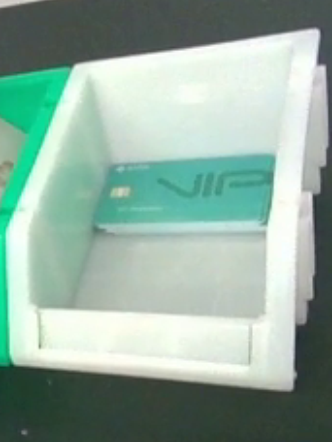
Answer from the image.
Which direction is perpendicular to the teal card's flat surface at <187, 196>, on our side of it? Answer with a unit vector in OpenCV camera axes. [-0.14, -0.70, -0.70]
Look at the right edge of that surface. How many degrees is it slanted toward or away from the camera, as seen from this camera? Toward the camera by 11 degrees
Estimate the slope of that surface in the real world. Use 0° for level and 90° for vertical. 3 degrees
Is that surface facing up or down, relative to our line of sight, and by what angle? Up by 46 degrees
